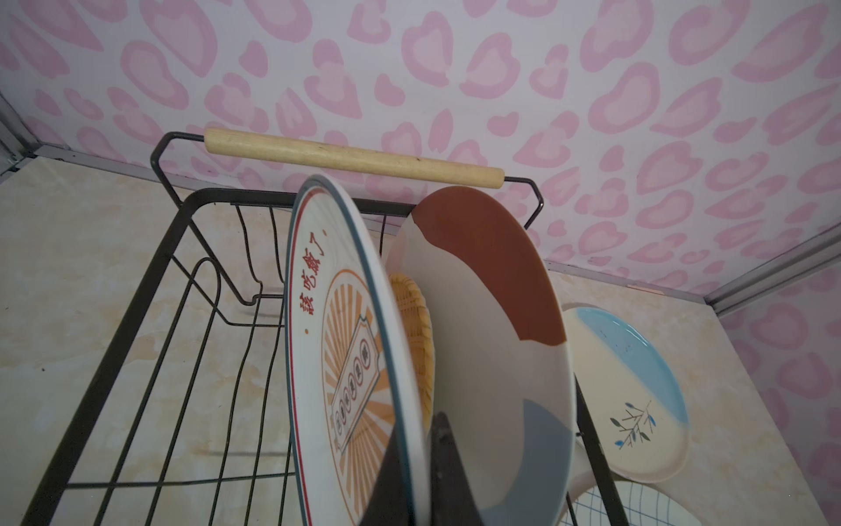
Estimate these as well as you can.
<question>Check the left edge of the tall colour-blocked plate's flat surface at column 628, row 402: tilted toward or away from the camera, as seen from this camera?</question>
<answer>toward</answer>
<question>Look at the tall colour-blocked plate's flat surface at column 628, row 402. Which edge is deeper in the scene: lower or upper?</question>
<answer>upper</answer>
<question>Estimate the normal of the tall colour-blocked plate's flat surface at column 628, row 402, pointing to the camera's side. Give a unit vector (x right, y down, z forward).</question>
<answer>[0.21, -0.56, -0.80]</answer>
